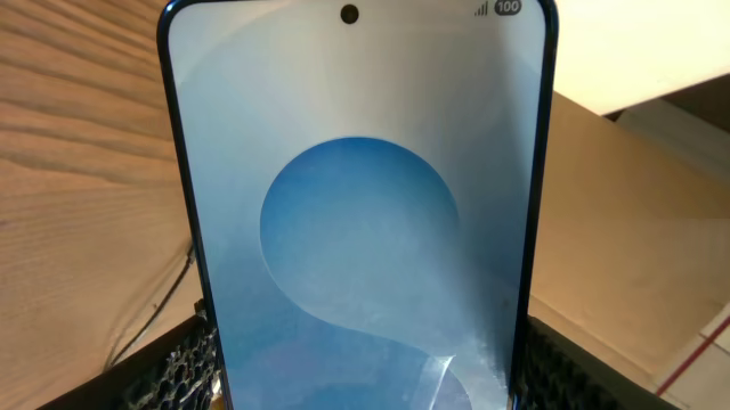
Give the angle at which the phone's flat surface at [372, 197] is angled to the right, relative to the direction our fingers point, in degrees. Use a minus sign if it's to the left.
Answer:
-2
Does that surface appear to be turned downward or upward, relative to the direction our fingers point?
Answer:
Up.
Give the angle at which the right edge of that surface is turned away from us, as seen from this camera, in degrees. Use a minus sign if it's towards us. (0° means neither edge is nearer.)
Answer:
-2
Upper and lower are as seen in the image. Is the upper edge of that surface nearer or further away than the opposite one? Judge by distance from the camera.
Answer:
Nearer.
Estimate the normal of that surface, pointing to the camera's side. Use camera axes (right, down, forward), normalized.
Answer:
(-0.05, 0.27, -0.96)
